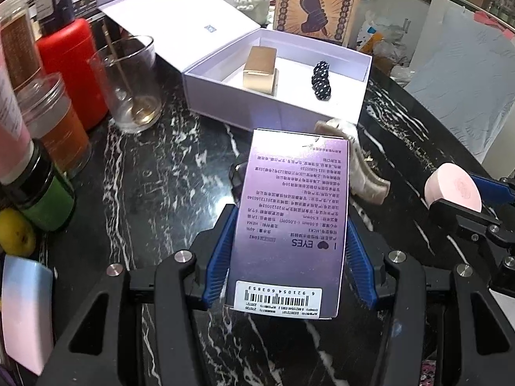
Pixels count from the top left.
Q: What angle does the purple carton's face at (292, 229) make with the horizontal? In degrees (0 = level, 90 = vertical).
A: 19°.
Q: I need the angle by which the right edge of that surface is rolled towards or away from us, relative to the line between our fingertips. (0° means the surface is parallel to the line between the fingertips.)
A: Away from us by 2°.
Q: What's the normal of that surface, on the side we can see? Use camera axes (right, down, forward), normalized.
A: x=-0.06, y=-0.27, z=-0.96
